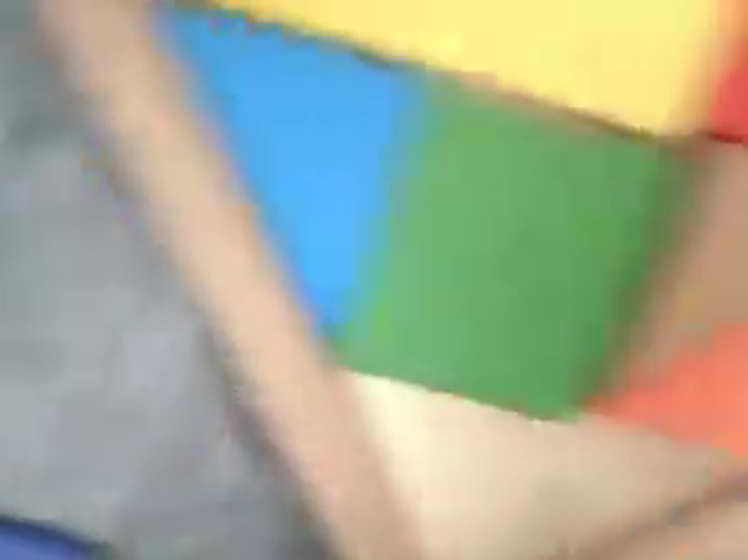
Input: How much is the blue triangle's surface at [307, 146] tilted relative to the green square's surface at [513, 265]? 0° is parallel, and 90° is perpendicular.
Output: 2 deg
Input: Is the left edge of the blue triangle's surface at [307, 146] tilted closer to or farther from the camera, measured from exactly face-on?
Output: closer
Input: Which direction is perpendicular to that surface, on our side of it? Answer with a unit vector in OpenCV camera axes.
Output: x=0.29, y=0.16, z=-0.94
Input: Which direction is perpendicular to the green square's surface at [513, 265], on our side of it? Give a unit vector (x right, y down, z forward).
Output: x=0.30, y=0.19, z=-0.93
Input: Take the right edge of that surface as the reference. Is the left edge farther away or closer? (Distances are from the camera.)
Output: closer
